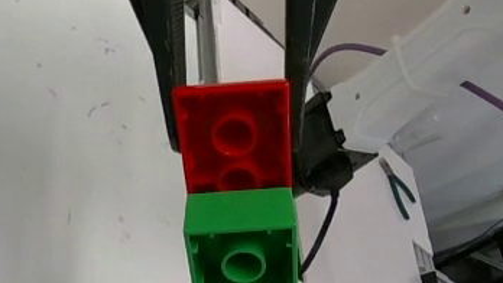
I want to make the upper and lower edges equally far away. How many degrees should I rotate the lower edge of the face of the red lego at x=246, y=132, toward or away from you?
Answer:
turn it toward me by 26°
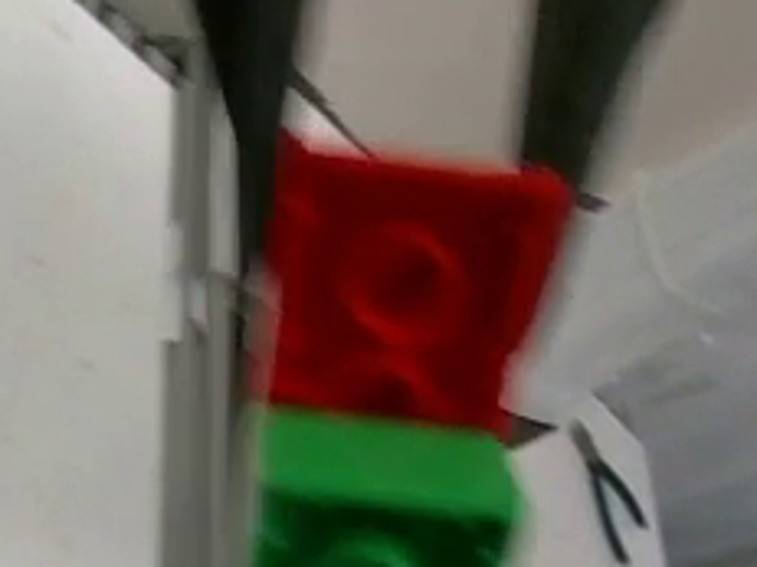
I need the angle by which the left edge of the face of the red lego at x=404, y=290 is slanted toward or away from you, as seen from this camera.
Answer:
toward me by 6°
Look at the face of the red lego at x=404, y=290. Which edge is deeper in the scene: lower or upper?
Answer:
the lower edge
